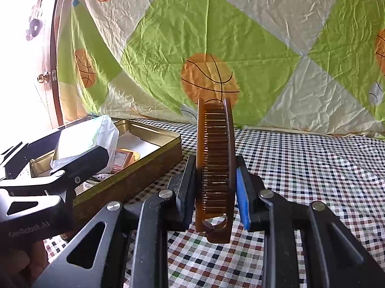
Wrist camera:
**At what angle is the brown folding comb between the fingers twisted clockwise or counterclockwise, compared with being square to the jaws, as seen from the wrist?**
Clockwise by 1 degree.

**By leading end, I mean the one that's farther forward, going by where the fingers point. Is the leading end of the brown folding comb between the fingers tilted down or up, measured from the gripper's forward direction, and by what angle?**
Up by 56 degrees.

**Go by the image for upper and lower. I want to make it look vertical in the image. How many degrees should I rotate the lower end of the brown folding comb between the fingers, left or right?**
Turn it right by 1 degree.

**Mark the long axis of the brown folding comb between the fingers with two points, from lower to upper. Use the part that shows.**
213,243 and 216,98

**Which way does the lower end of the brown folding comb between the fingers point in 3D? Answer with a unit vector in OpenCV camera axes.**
x=-0.05, y=0.99, z=-0.16

